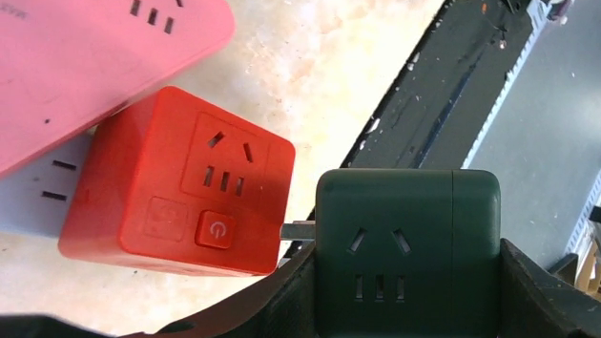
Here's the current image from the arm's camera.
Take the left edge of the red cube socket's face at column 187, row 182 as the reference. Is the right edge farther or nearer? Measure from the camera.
farther

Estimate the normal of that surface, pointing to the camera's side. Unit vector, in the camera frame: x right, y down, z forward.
x=0.60, y=-0.15, z=-0.78

